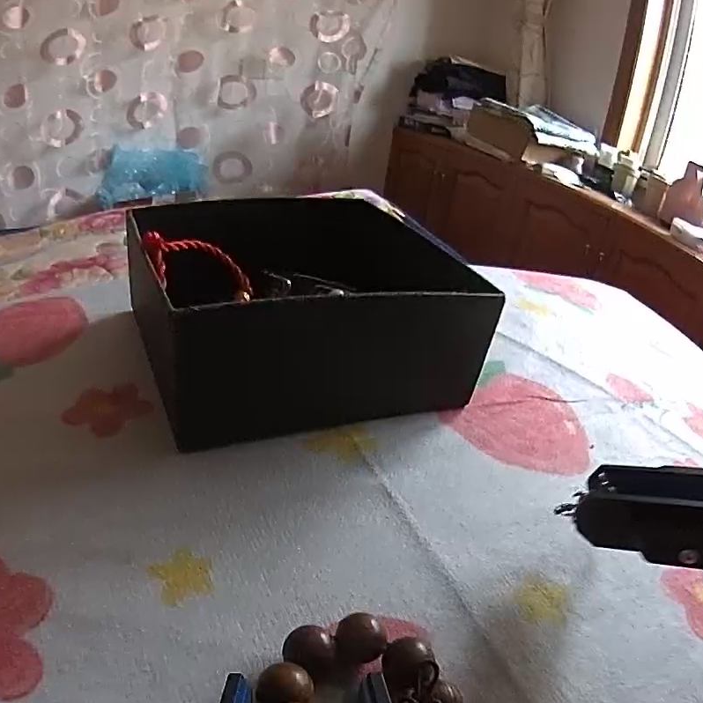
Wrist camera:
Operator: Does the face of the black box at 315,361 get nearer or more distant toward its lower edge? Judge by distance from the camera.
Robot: More distant.
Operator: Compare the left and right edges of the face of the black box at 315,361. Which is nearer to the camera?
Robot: Left.
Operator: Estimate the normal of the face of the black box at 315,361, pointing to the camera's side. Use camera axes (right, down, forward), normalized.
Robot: (0.43, 0.51, -0.75)
